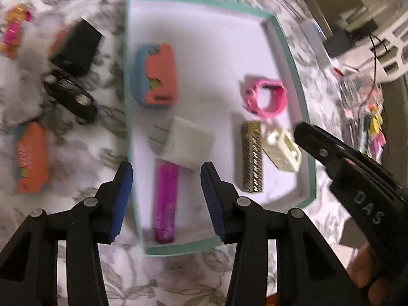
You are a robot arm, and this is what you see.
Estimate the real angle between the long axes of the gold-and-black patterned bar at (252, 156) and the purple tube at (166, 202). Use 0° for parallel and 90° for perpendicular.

6 degrees

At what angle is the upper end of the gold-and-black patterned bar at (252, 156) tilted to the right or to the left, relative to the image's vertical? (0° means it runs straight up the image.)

to the left by 2 degrees

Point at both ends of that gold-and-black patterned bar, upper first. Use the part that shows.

(250, 120) and (252, 193)

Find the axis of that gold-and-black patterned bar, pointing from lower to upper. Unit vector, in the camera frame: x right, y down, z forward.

[-0.03, -1.00, 0.02]

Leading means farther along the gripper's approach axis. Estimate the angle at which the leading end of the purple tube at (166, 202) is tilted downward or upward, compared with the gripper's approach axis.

upward by 58 degrees

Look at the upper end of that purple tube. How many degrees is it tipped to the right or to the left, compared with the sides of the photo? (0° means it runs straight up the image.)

to the right by 3 degrees

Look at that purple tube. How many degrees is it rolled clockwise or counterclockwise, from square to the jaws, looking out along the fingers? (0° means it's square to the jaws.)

clockwise by 3 degrees

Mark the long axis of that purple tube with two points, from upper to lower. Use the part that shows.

(168, 160) and (163, 243)

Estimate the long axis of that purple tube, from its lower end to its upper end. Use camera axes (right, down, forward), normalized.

[0.01, -0.99, 0.11]

